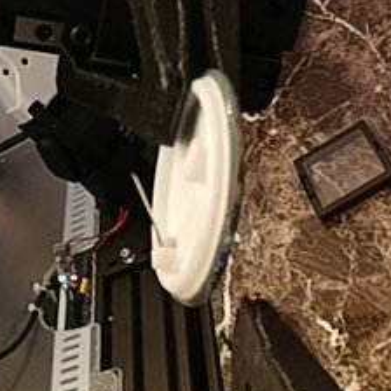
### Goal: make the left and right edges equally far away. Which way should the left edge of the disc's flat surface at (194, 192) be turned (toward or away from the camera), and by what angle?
Turn it toward the camera by 67 degrees.

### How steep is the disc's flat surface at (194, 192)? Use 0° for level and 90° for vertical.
43 degrees.

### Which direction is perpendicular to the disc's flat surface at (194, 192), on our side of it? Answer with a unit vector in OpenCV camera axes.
x=-0.92, y=-0.07, z=-0.39

